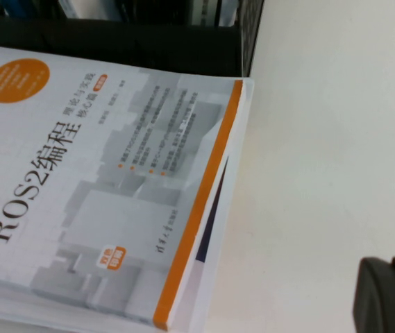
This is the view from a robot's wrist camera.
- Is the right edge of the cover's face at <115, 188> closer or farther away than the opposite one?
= closer
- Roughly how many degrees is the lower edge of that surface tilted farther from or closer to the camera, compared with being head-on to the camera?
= closer to the camera by 35 degrees
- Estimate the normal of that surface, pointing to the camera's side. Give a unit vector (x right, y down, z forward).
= (-0.08, -0.60, -0.80)
